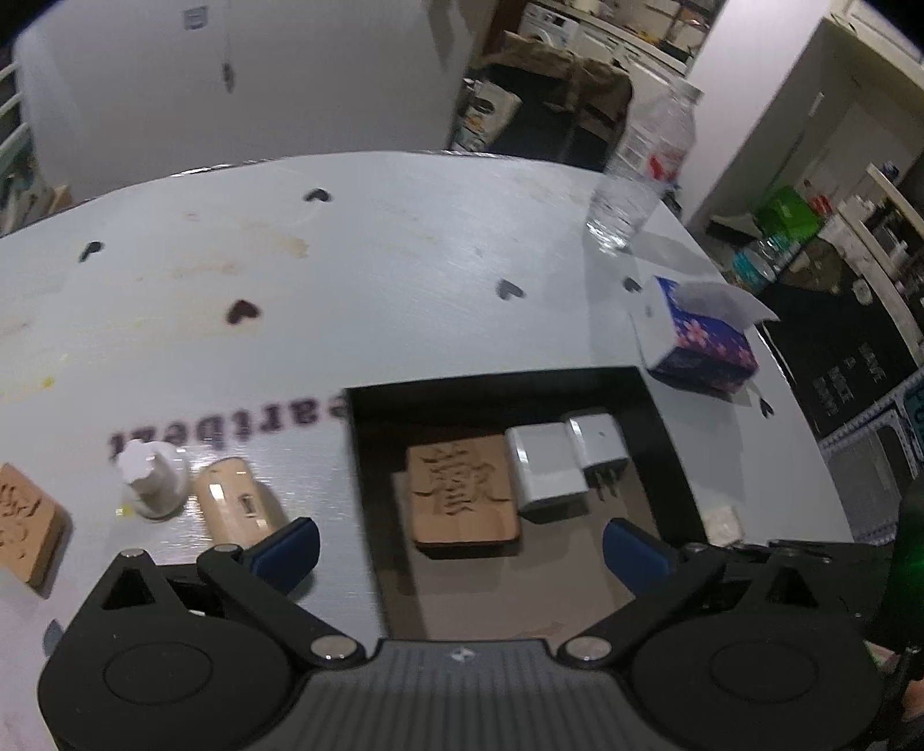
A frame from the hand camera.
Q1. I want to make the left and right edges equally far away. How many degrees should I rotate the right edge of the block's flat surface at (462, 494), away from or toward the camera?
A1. turn it 15° toward the camera

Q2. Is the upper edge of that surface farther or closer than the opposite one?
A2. farther

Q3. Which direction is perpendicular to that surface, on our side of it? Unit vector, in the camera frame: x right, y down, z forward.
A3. x=0.24, y=-0.55, z=-0.80

